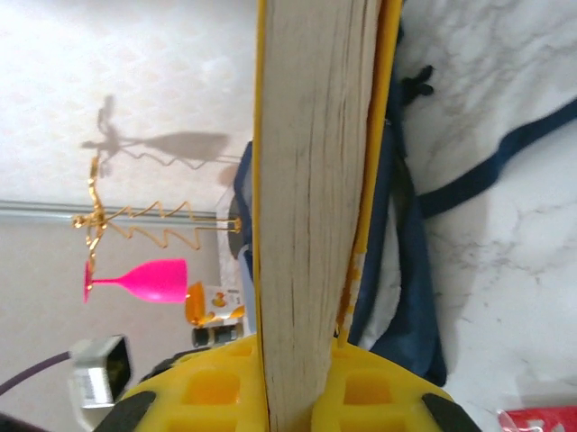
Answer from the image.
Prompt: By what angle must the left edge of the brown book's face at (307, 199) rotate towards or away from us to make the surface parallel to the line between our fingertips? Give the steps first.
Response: Normal (right, down, forward): x=0.30, y=0.23, z=-0.93
Line between the fingertips: x=1.00, y=0.00, z=-0.01
Result: turn it away from us by 18 degrees

